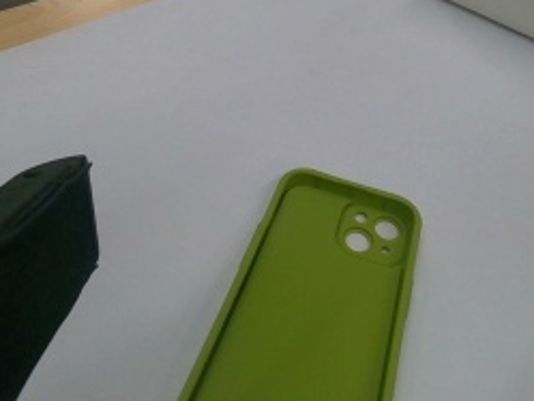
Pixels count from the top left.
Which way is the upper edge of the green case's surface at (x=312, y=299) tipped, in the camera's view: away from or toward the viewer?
away from the viewer
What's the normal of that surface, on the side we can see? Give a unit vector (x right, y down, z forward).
(0.07, -0.62, -0.78)
